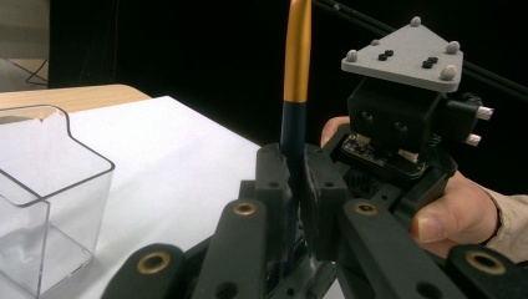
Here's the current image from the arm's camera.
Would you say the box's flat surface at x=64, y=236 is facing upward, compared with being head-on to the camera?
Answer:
No.
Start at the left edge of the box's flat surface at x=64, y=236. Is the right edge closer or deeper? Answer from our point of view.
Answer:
Deeper.
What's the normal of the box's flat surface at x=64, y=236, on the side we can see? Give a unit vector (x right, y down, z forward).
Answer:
x=0.86, y=0.49, z=-0.14
